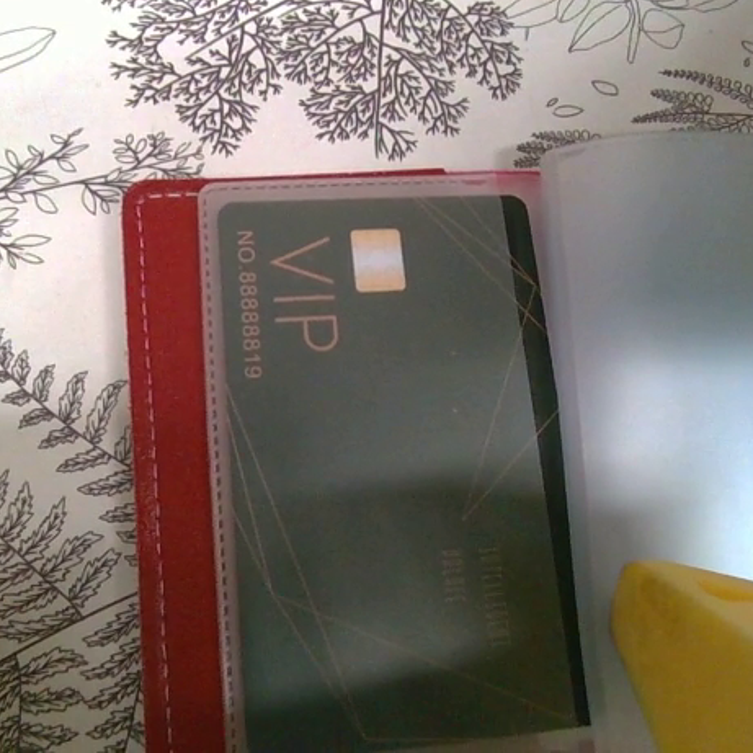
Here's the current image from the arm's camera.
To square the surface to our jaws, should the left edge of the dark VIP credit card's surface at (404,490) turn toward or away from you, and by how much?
turn it 4° away from me
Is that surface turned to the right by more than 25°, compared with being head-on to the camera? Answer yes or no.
no
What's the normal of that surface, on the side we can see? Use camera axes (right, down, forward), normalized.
x=0.19, y=-0.21, z=-0.96
